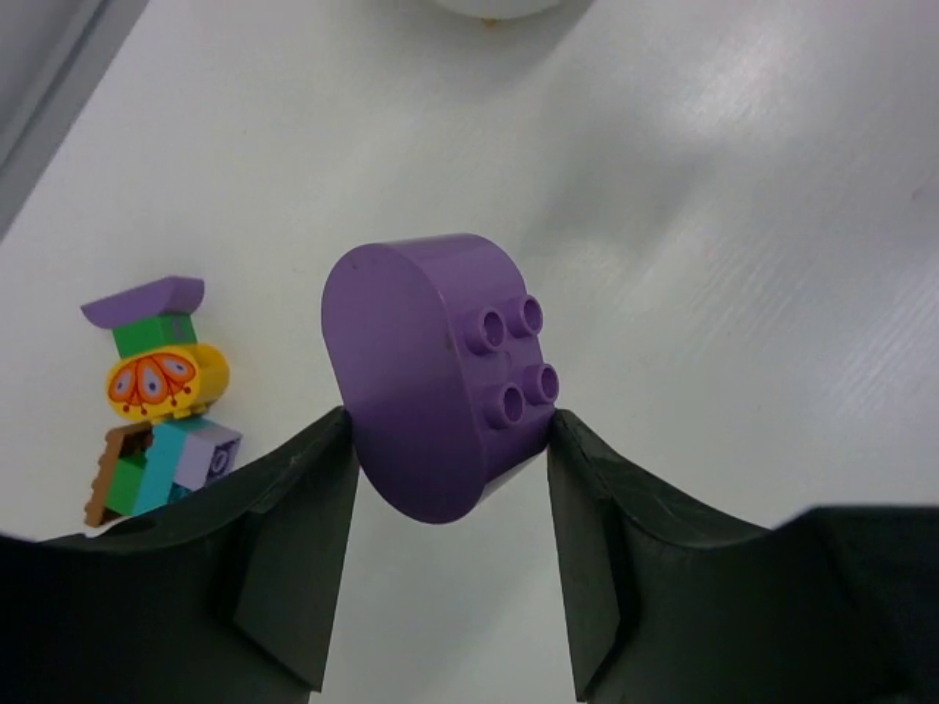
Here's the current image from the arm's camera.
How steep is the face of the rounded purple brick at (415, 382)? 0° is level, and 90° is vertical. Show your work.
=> Normal (right, down, forward): [-0.54, 0.26, -0.80]
Up: [-0.15, 0.05, -0.99]
Result: 28°
